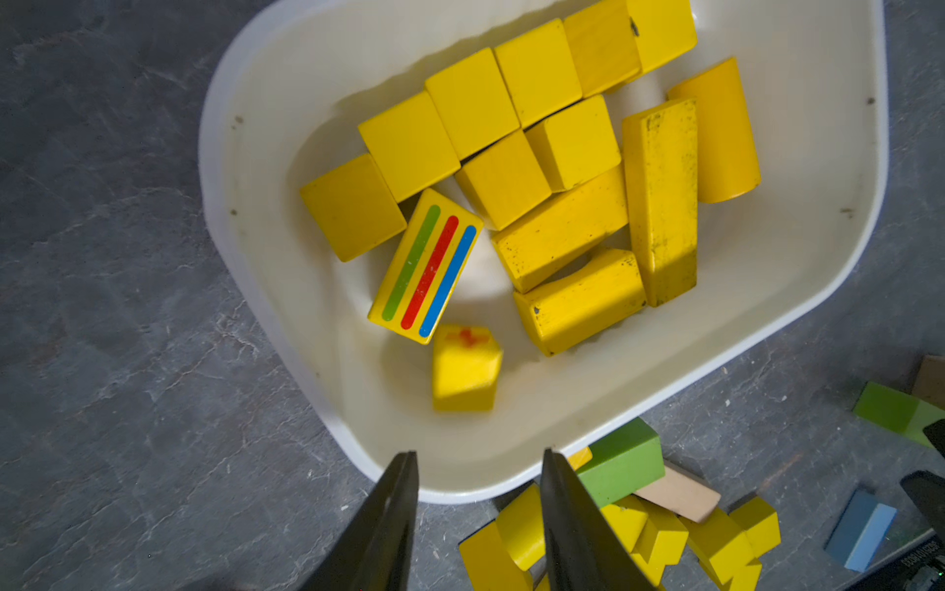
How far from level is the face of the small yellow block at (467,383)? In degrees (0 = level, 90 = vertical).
11°
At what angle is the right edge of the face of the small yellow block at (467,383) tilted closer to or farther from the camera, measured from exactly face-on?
8° farther
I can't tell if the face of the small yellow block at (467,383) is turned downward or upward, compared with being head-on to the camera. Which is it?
down
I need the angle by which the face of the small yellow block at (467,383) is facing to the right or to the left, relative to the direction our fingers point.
8° right
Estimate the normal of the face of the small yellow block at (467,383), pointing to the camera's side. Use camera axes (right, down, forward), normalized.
(0.13, 0.39, -0.91)
